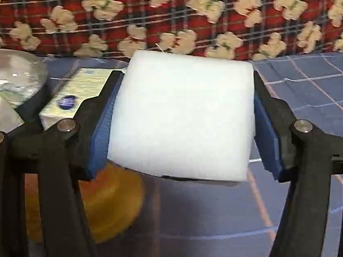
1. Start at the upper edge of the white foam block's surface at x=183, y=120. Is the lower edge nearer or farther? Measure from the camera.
nearer
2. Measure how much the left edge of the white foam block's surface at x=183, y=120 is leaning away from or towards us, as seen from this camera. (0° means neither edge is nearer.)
2 degrees away
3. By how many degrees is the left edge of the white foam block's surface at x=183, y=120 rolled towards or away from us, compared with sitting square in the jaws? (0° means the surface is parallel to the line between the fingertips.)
2 degrees away
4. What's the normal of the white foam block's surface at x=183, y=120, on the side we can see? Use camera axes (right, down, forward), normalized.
[-0.08, -0.32, -0.94]
